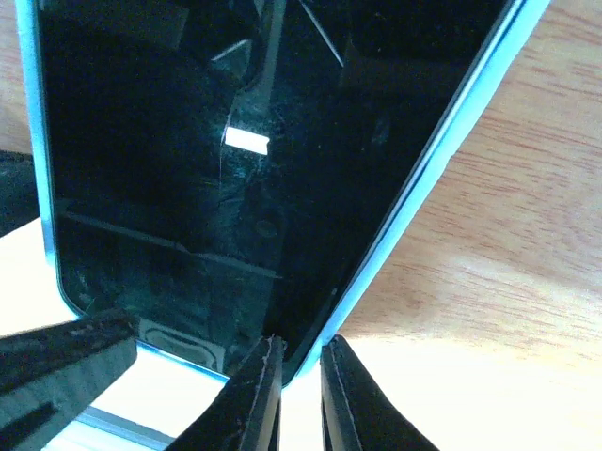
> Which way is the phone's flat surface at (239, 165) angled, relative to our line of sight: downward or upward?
down
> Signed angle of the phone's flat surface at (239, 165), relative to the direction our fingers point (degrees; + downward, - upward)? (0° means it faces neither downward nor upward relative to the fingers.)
6
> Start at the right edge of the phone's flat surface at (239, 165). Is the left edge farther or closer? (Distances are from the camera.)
farther
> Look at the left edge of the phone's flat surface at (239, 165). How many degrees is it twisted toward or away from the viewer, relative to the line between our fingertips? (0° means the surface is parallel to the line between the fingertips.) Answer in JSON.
{"direction": "away", "degrees": 12}
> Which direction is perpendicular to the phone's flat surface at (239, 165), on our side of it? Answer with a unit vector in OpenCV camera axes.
(-0.20, 0.52, -0.83)
